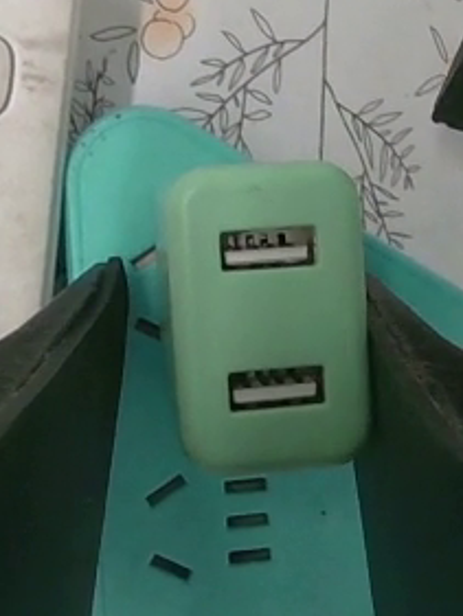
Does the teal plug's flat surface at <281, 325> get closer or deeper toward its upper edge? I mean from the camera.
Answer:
Closer
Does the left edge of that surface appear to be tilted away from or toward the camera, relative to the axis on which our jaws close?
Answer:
Toward the camera
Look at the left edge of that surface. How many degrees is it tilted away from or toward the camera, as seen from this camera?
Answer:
Toward the camera by 12 degrees
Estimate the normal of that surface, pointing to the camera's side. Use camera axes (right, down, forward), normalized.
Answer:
x=0.15, y=0.15, z=-0.98
